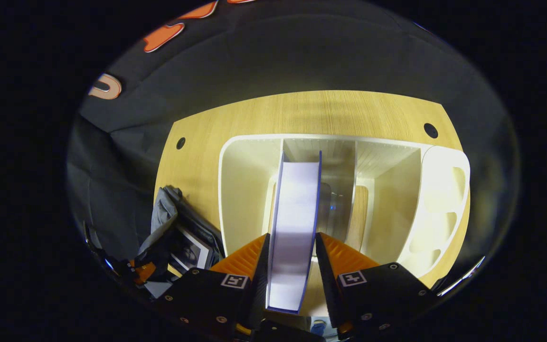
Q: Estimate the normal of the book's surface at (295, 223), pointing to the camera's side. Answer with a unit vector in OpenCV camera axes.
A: x=-0.25, y=-0.33, z=-0.91
